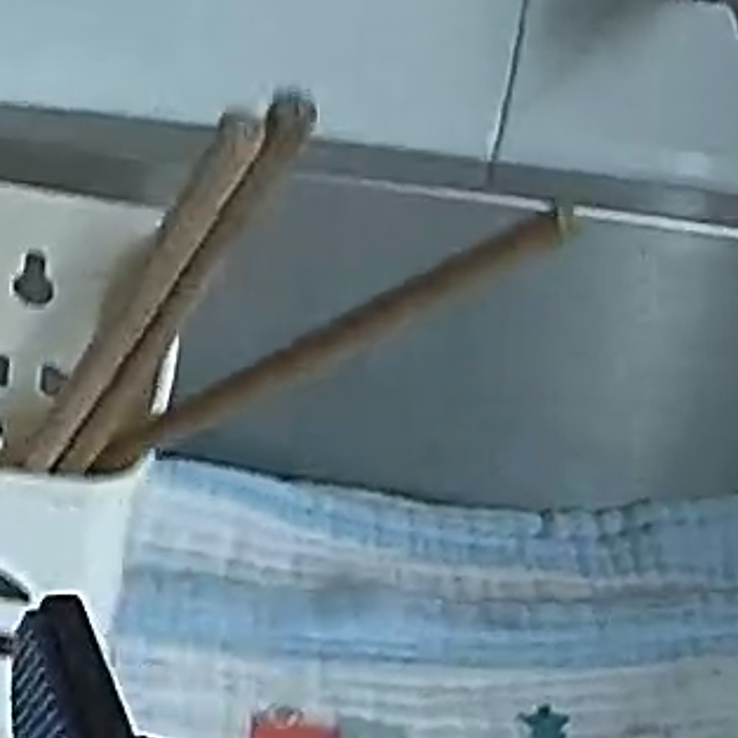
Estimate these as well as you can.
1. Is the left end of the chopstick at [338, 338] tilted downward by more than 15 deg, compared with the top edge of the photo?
yes
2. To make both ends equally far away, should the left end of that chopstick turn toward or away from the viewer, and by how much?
turn it toward the viewer by 42 deg
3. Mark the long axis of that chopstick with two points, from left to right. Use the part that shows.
[100, 460] and [572, 210]
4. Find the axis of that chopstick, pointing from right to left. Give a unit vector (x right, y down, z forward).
(-0.69, 0.33, 0.64)
